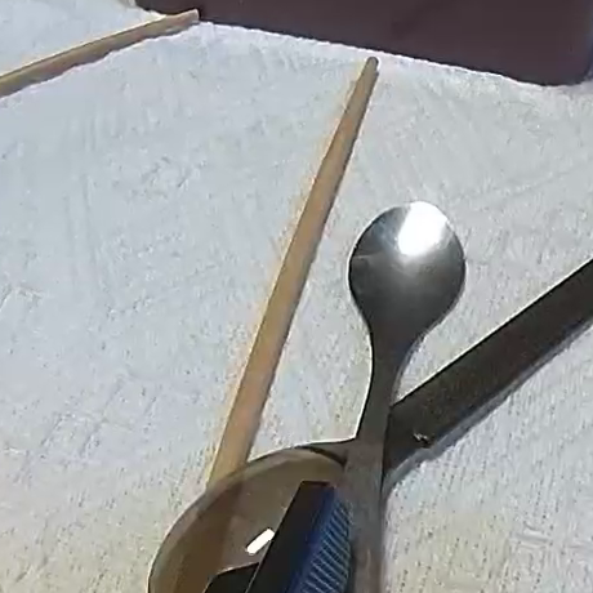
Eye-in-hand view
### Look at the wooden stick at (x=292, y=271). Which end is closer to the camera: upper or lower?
the lower end

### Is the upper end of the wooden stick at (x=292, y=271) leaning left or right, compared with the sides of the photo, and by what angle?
right by 20 degrees

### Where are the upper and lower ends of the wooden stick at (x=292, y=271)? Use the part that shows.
(x=375, y=58) and (x=221, y=488)

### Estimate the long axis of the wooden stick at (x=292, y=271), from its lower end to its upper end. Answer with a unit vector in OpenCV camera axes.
[0.26, -0.75, 0.62]

